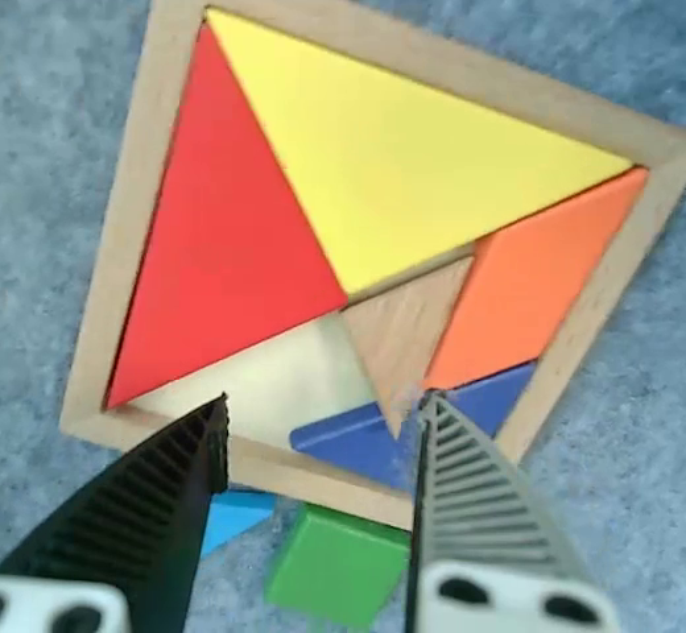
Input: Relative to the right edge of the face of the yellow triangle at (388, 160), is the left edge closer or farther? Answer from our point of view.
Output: closer
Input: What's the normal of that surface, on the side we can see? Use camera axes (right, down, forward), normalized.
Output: [0.10, 0.38, -0.92]
